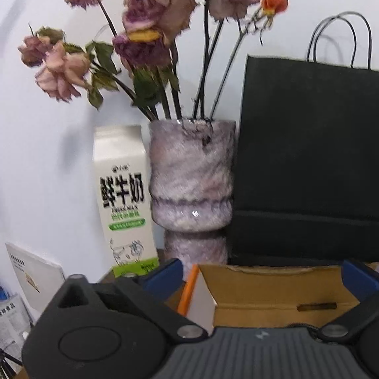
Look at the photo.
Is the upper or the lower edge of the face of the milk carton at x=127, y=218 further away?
Lower.

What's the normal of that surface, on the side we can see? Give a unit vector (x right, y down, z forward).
x=0.28, y=0.23, z=-0.93

